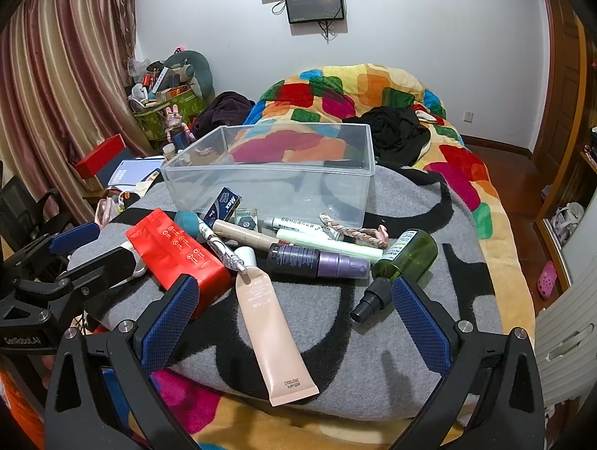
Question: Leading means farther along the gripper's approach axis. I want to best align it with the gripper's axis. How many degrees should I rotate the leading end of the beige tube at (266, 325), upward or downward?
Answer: Turn it downward by 21°

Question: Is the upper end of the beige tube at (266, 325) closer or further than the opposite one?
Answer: Further

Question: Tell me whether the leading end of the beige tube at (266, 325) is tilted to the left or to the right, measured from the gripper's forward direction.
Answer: To the left

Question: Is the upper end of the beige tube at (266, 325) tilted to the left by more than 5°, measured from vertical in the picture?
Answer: Yes

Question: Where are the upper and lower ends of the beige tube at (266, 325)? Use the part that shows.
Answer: (242, 246) and (295, 401)

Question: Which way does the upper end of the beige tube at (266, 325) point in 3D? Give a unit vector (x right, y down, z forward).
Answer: [-0.35, -0.58, 0.73]

